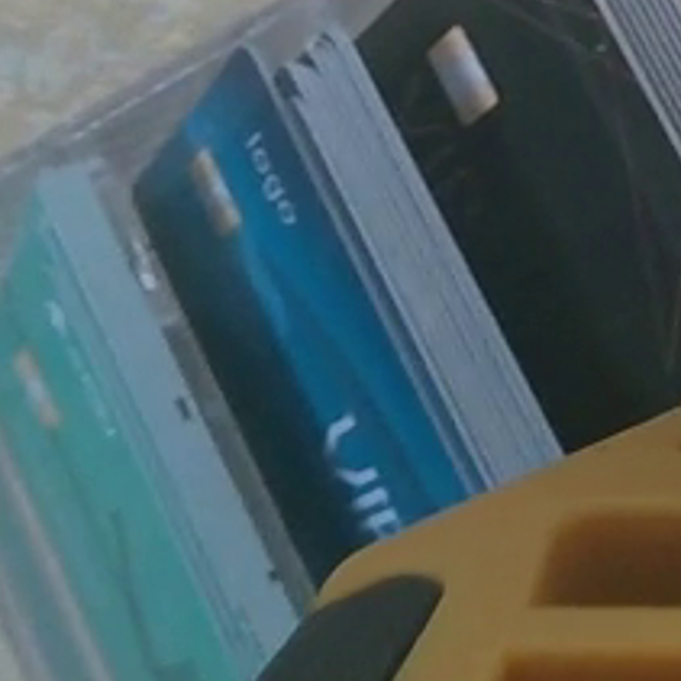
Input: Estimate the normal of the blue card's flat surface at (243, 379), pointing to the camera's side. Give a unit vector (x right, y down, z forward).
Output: (-0.68, 0.25, -0.68)
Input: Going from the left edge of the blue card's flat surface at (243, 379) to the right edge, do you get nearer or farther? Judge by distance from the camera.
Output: nearer
